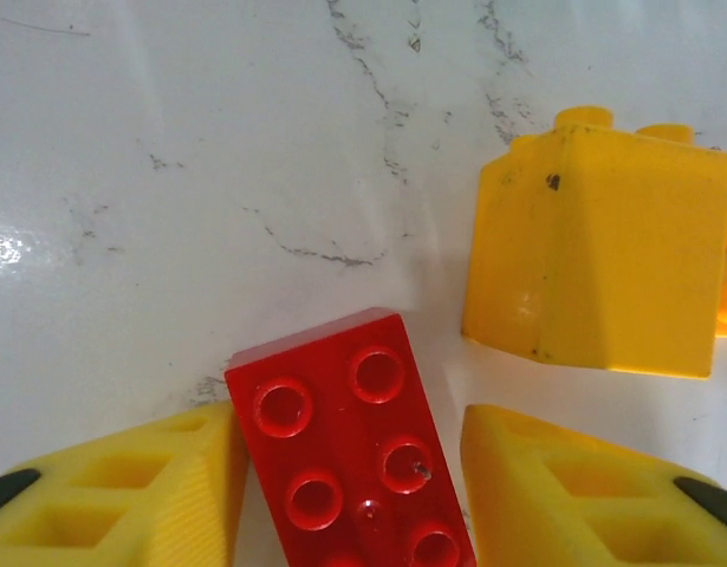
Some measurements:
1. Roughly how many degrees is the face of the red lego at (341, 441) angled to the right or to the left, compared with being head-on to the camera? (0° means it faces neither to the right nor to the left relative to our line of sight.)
to the right by 5 deg
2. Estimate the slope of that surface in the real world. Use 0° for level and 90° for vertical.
3 deg
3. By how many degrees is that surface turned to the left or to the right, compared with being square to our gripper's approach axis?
to the right by 8 deg
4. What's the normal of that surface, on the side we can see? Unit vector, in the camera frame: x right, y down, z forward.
(0.14, 0.03, -0.99)
